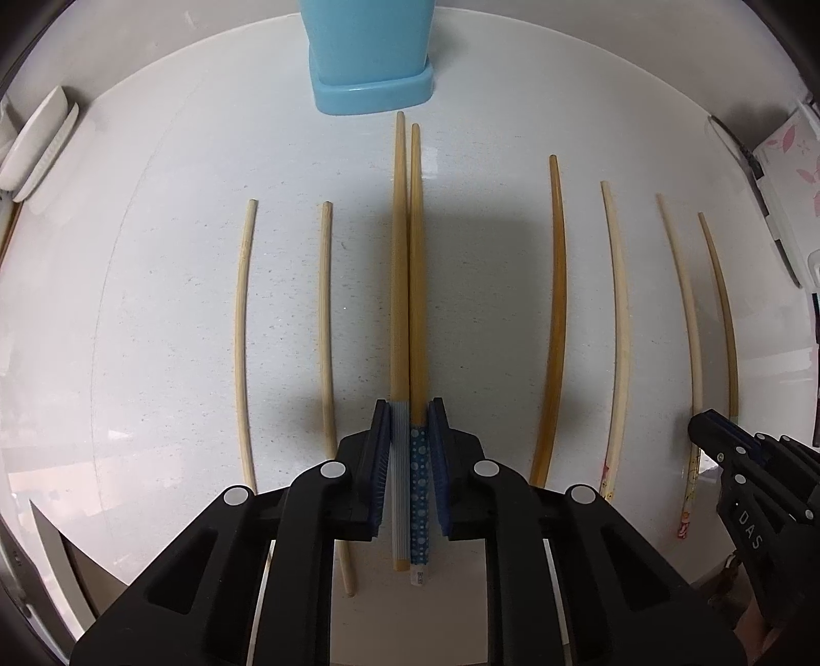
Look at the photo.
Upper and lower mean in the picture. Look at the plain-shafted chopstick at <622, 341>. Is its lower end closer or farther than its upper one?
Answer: Closer
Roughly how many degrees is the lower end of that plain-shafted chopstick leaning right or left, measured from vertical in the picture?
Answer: 0 degrees
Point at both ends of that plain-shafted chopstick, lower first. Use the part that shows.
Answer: <604, 500> and <604, 181>
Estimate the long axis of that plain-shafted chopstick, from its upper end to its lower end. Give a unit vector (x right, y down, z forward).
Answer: (-0.13, 0.98, -0.18)
